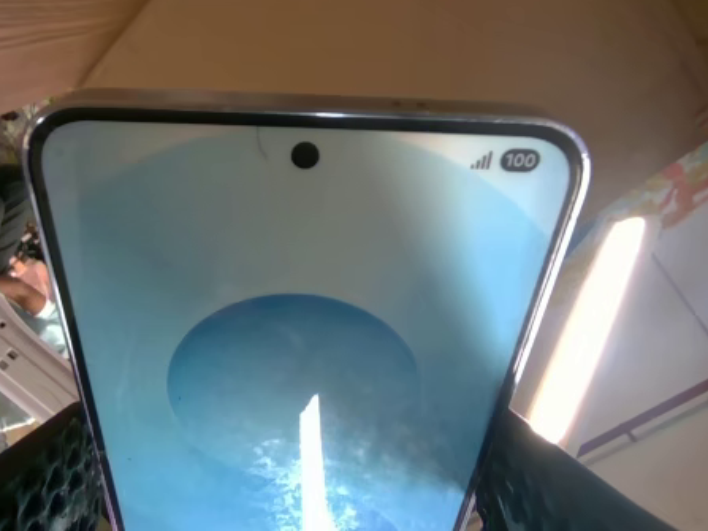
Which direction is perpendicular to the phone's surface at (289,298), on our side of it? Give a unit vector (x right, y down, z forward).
x=0.08, y=0.49, z=-0.87
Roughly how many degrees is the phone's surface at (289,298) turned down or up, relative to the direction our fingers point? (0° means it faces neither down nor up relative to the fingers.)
1° down
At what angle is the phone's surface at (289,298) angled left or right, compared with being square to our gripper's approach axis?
2° left
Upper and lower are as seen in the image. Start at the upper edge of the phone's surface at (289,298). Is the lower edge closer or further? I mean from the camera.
Further
